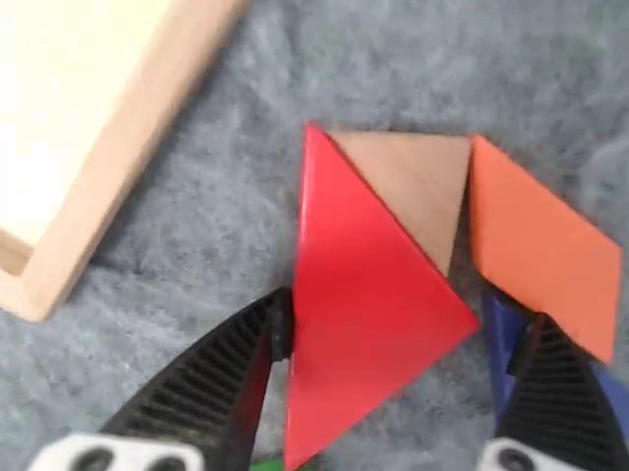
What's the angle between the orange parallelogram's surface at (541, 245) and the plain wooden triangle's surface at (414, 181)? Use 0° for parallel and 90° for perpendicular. 6 degrees.
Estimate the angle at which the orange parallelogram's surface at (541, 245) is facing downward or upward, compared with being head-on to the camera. 19 degrees down.
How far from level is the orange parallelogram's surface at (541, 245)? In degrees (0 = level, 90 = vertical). 3 degrees.
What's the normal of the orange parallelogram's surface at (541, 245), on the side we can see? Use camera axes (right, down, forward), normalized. [0.06, 0.27, -0.96]
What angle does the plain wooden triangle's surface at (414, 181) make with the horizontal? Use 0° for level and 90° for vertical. 4 degrees.
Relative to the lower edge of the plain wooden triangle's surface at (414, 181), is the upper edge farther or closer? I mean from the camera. Closer.
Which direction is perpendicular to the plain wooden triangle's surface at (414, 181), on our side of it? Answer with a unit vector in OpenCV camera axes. [-0.03, 0.30, -0.95]
